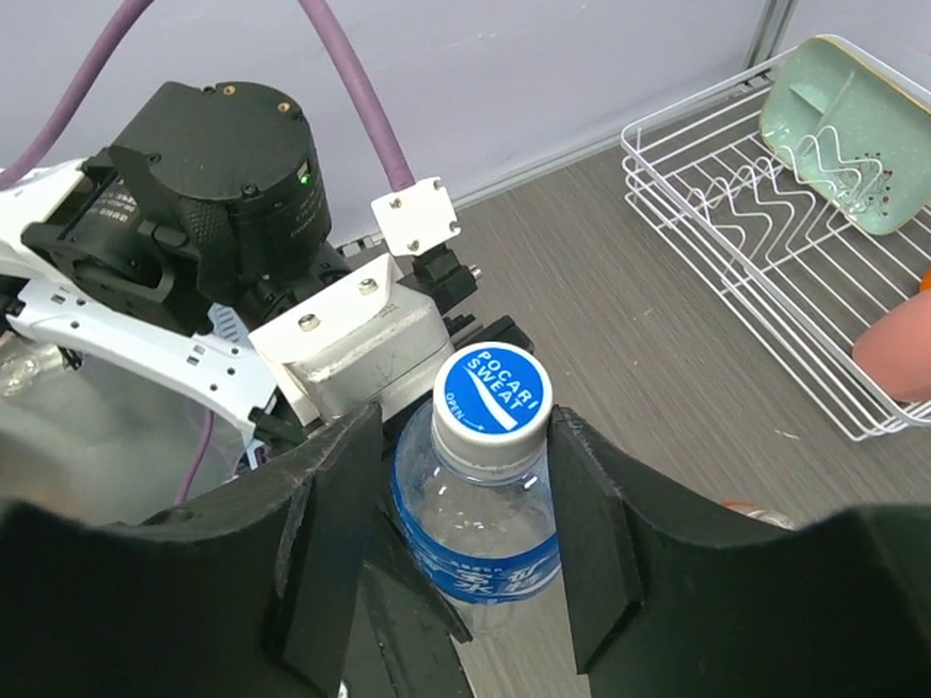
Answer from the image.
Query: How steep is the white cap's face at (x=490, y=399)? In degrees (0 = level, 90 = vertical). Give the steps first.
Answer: Normal (right, down, forward): x=-0.02, y=-0.51, z=-0.86
Up: x=-0.11, y=-0.47, z=-0.87
Result: 6°
